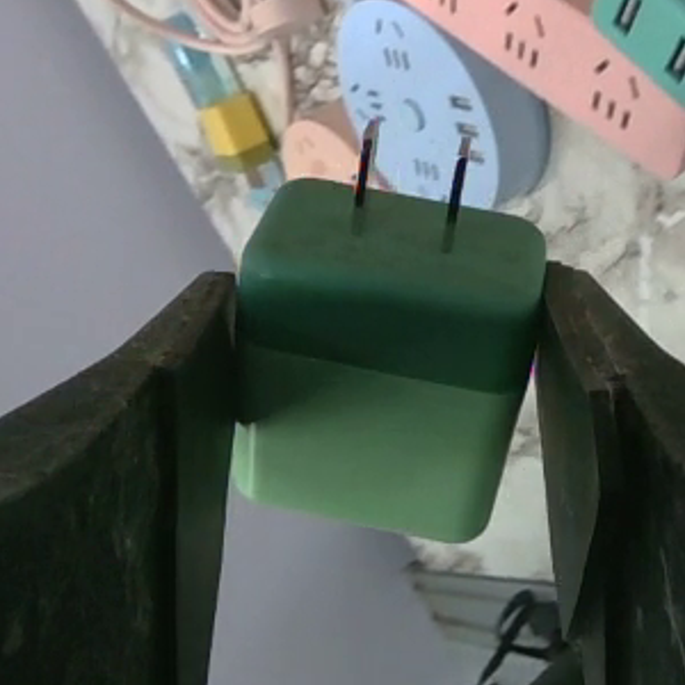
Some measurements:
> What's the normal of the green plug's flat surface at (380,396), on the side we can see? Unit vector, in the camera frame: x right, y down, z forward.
x=-0.16, y=0.61, z=-0.78
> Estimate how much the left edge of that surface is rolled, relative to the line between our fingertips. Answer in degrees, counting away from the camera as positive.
5
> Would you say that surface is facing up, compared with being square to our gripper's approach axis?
yes
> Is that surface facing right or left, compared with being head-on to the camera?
left
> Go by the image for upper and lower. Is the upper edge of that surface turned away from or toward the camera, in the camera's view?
toward
